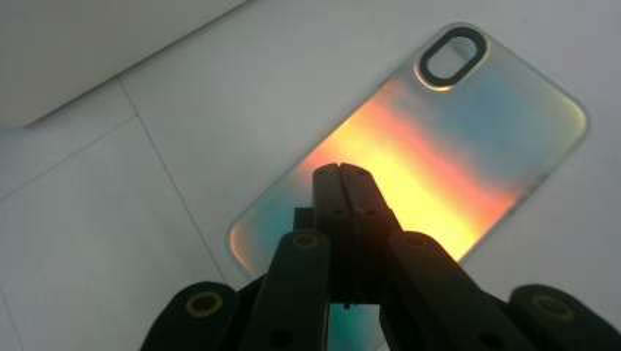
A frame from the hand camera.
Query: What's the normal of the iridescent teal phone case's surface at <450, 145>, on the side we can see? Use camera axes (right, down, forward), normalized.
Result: x=-0.08, y=-0.19, z=-0.98
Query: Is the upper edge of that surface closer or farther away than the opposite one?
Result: farther away
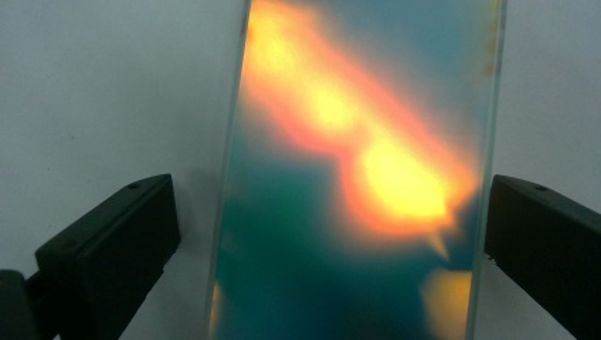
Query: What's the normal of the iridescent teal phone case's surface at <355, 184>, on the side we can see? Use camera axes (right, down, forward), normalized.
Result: x=-0.01, y=-0.03, z=-1.00
